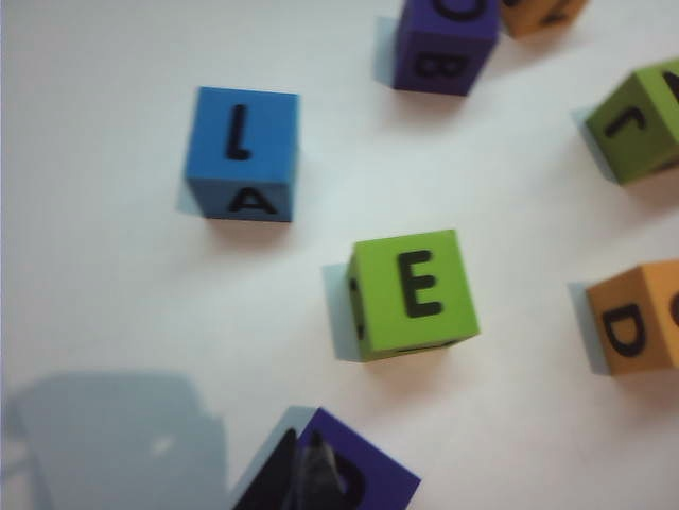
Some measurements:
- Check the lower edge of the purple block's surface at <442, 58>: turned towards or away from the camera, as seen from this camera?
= away
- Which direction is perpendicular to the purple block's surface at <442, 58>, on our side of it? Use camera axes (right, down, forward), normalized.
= [-0.06, 0.94, -0.33]
